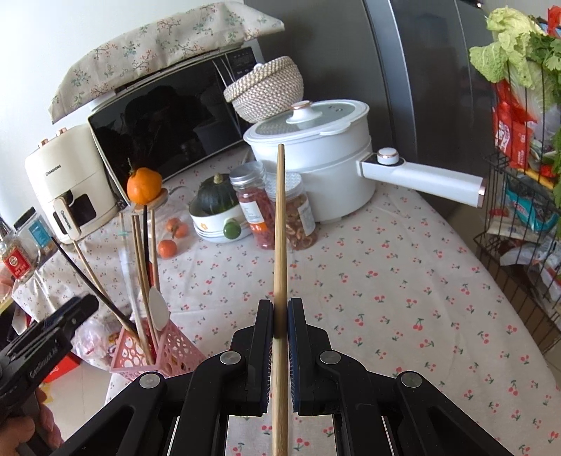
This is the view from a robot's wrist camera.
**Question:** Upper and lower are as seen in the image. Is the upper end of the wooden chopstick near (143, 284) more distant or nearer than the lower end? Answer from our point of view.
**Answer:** nearer

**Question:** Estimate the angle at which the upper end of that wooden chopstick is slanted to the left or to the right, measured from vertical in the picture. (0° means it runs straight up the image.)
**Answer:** 9° left

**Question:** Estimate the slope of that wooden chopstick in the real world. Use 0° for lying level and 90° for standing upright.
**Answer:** 60°

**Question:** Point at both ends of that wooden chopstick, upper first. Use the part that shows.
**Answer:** (136, 214) and (157, 353)

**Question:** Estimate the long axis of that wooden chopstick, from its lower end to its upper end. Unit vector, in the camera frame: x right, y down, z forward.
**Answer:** [0.03, -0.98, -0.18]

